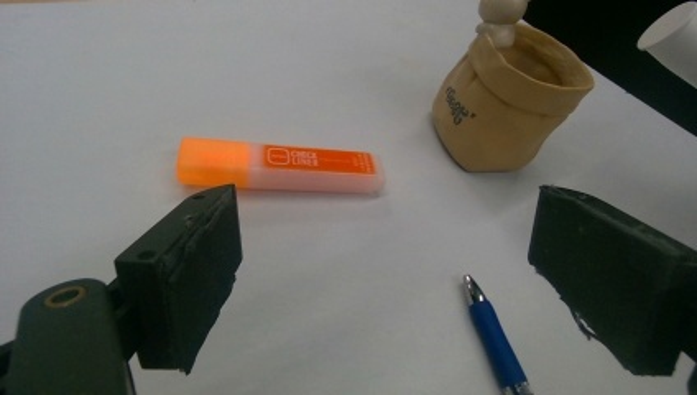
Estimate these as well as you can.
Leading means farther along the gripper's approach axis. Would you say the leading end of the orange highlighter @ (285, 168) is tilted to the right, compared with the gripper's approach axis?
yes

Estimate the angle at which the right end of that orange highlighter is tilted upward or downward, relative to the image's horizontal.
3 deg down

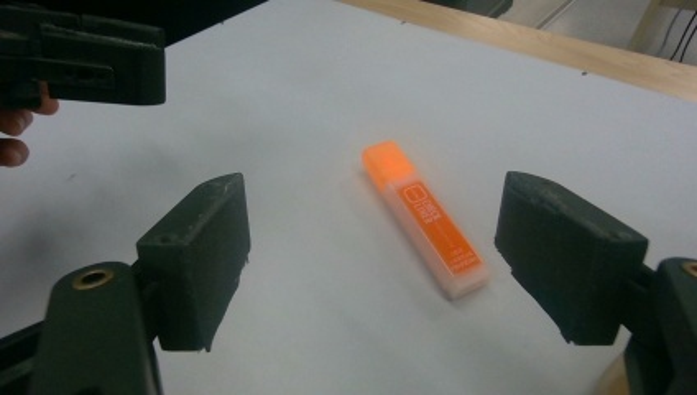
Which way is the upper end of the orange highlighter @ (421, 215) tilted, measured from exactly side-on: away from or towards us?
away

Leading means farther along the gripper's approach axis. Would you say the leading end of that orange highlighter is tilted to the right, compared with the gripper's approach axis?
no

